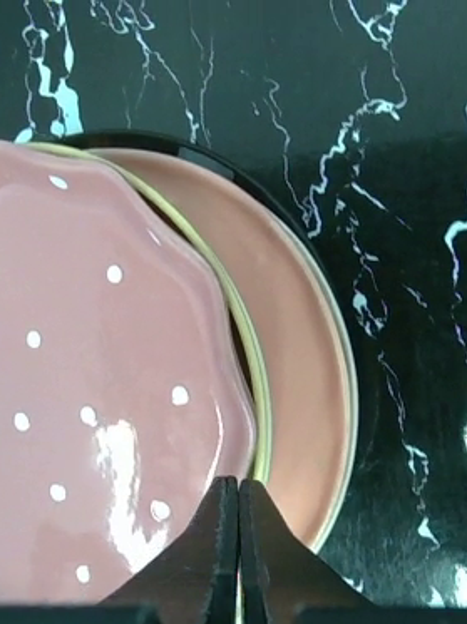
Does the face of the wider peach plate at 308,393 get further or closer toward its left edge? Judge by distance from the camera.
further
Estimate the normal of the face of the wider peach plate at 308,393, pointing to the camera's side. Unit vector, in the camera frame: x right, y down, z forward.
x=-0.38, y=-0.02, z=-0.92
